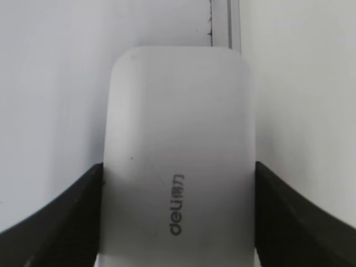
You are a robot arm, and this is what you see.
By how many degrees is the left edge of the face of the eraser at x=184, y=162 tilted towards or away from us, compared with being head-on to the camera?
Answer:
Towards by 2 degrees
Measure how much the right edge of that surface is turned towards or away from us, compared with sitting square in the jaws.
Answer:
Towards by 1 degree
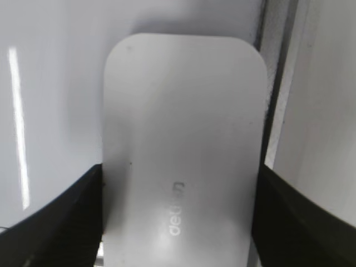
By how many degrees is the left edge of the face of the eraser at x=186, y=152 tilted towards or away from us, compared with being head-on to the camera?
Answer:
0 degrees
